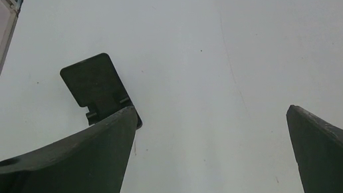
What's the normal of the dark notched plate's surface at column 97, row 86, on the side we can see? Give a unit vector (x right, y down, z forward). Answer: x=0.33, y=0.49, z=-0.80
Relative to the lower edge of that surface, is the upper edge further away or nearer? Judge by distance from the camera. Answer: Nearer.
